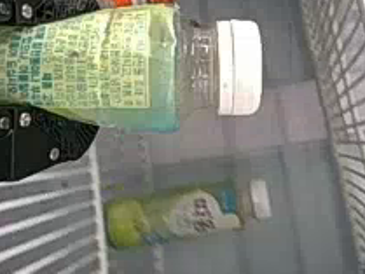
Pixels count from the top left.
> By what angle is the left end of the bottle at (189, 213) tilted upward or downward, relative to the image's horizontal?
downward by 11 degrees
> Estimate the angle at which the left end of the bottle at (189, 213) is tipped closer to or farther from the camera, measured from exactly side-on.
farther from the camera by 15 degrees
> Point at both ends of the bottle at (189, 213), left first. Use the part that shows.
(105, 228) and (269, 198)
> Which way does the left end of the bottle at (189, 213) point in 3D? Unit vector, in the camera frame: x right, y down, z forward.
x=-0.95, y=0.19, z=0.23
